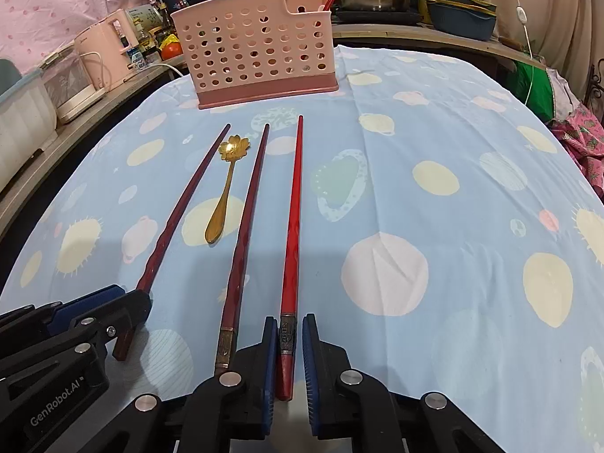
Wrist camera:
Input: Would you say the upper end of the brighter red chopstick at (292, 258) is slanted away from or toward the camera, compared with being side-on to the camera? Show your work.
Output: Ends: upper (300, 115); lower (283, 400)
Axis, lower to upper (right, down, forward): (0.03, -0.74, 0.67)
Result: Away.
